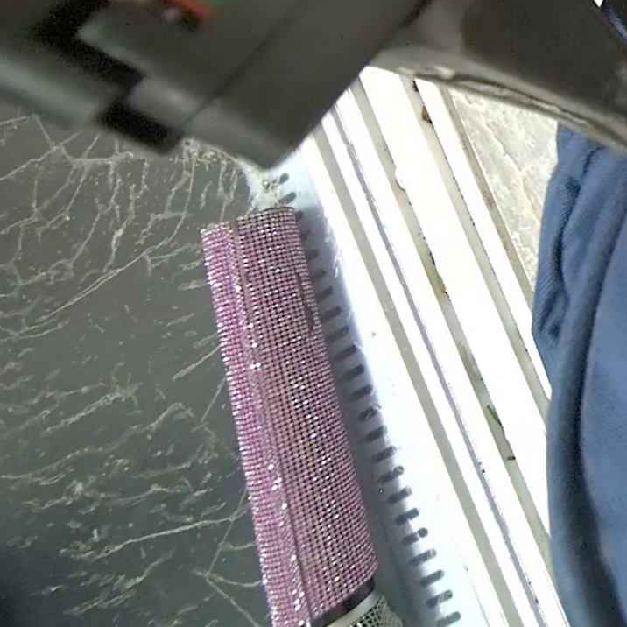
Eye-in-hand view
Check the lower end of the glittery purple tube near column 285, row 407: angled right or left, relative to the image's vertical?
Right.

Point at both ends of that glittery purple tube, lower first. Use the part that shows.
column 325, row 618 and column 249, row 215

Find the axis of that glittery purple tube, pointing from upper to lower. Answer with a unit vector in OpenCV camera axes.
[0.25, 0.97, -0.04]

